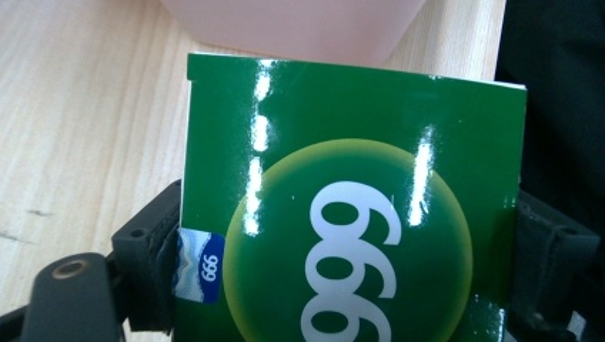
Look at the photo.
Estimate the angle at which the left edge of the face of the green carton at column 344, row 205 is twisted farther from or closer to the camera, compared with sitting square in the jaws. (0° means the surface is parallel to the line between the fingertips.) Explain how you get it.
Normal (right, down, forward): (-0.01, 0.03, -1.00)
Line between the fingertips: (1.00, 0.00, 0.00)
Result: 1 deg farther

